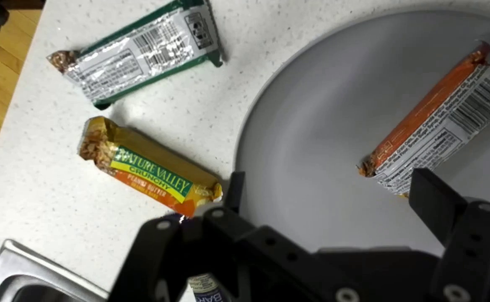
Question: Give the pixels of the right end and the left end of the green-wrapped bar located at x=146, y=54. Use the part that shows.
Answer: x=216, y=20 and x=69, y=91

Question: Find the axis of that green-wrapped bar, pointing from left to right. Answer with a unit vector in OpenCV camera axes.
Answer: [0.89, -0.32, -0.32]

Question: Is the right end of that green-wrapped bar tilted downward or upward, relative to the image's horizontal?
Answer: Up.

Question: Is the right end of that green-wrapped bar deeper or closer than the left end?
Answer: Closer.

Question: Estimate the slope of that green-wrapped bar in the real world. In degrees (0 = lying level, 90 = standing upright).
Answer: 2 degrees.

